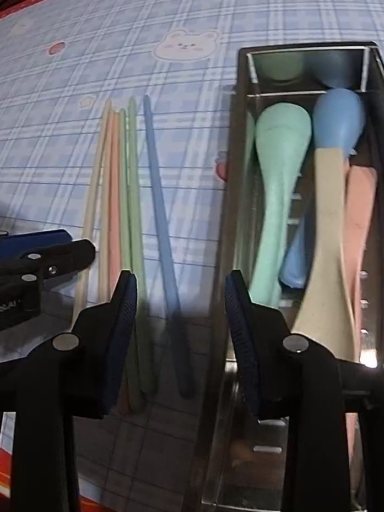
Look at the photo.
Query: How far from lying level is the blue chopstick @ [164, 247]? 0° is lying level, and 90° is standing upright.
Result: 1 degree
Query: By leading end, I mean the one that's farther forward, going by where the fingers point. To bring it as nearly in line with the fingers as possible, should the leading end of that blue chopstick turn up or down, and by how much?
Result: turn it down by 43 degrees
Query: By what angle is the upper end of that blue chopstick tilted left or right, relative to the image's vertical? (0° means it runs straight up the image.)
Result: left by 8 degrees
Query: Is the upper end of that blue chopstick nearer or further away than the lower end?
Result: further away
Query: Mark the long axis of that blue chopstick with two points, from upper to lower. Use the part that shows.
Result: [145, 95] and [187, 398]
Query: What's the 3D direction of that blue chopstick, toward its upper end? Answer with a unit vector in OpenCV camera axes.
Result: [-0.16, -0.92, 0.35]
